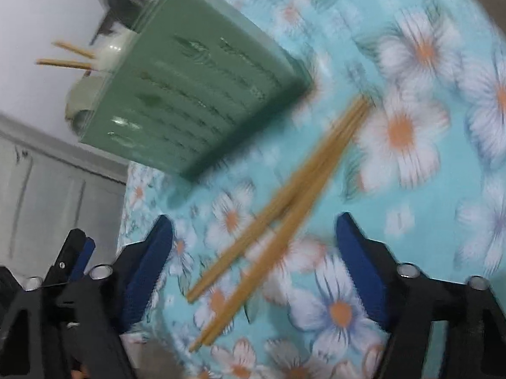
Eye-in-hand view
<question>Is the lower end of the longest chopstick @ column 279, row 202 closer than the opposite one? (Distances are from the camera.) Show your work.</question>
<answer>Ends: lower column 187, row 300; upper column 364, row 97
Axis, upper to lower (right, down, forward): [-0.59, 0.73, 0.35]
Result: No.</answer>
